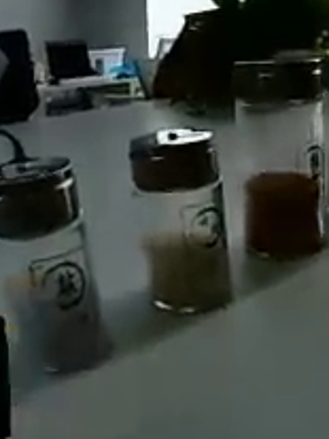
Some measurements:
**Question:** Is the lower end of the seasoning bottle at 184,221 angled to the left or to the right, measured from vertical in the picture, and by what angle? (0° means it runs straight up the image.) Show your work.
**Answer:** Ends: lower 198,312; upper 173,128
Result: 8° right.

